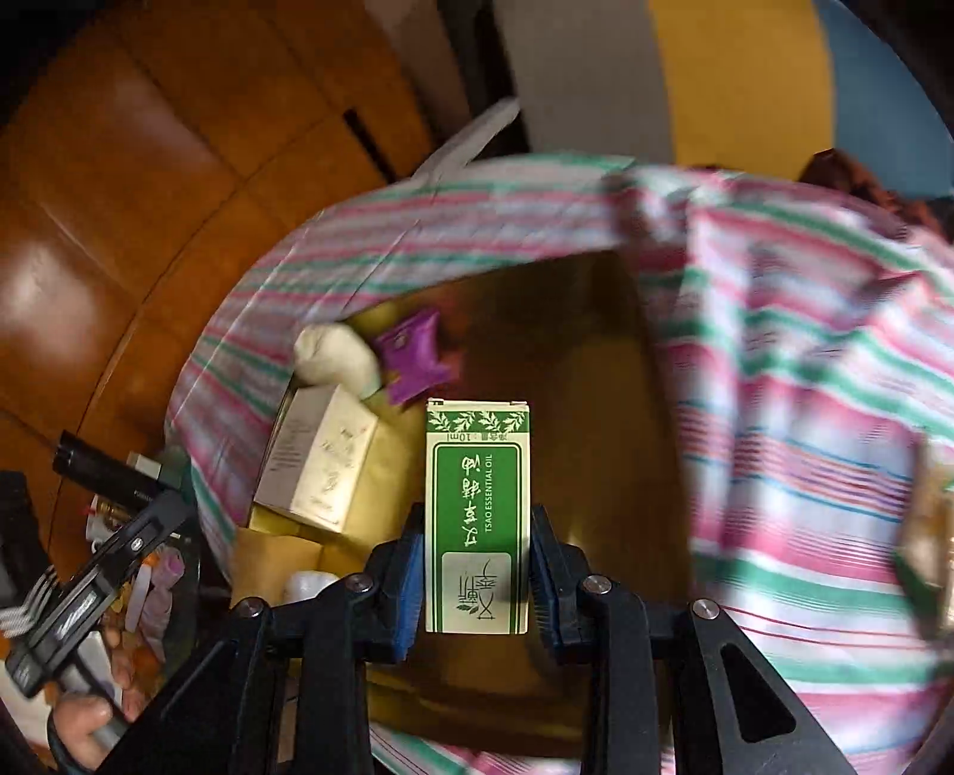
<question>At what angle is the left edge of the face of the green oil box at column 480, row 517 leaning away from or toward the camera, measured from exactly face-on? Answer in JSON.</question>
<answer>{"direction": "toward", "degrees": 3}</answer>
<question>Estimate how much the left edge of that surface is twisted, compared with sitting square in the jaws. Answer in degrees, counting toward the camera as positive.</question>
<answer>2</answer>
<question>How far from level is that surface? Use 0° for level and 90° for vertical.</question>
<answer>27 degrees</answer>
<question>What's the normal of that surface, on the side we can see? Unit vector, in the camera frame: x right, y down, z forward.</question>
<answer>x=0.04, y=-0.36, z=-0.93</answer>
